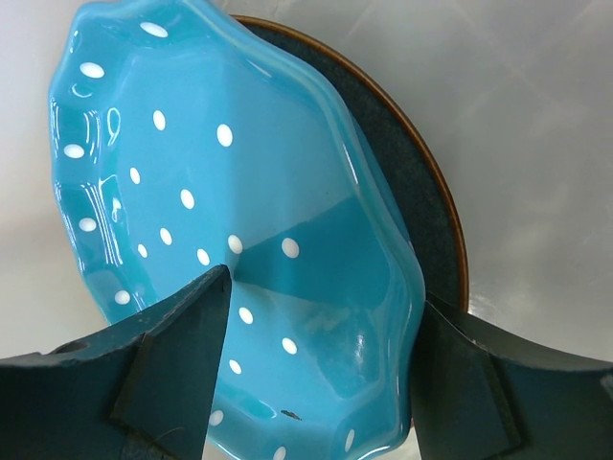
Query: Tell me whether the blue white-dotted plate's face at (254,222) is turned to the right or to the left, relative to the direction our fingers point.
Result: To the left
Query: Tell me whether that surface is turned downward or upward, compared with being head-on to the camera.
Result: Downward
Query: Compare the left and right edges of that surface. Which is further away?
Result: The left edge
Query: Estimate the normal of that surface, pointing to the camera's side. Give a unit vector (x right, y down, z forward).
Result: x=-0.55, y=0.30, z=-0.78
